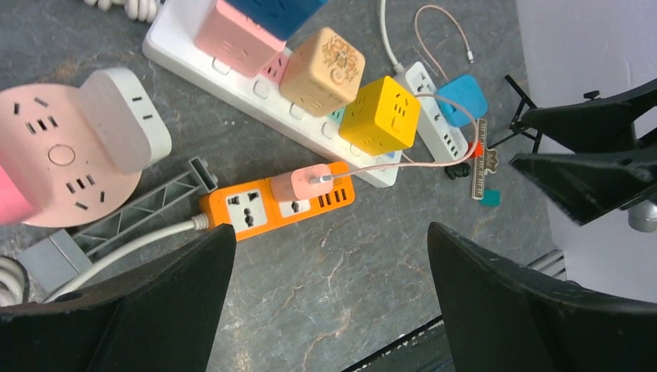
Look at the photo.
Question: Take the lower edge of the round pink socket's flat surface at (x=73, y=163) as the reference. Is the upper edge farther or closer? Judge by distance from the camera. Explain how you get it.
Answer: Normal (right, down, forward): [0.58, -0.10, -0.81]
Result: farther

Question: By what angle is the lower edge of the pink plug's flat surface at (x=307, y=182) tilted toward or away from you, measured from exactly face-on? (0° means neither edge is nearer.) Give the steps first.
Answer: Normal (right, down, forward): [0.57, -0.09, -0.82]
Result: 7° toward

